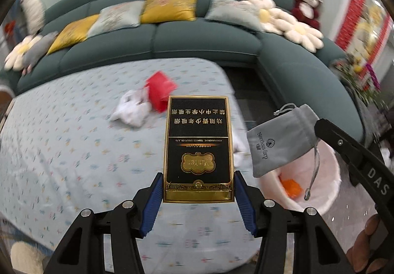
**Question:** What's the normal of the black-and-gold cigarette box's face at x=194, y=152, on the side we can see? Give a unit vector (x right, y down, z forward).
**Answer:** (0.01, -0.29, -0.96)

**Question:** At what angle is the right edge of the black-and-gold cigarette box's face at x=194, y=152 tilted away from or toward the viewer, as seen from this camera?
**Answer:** 0°.

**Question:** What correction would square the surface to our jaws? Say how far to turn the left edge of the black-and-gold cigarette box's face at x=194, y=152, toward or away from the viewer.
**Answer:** 0°.

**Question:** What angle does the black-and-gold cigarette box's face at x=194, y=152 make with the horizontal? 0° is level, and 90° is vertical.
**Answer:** 17°.

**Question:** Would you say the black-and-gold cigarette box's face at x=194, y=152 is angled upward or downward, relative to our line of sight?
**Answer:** Up.

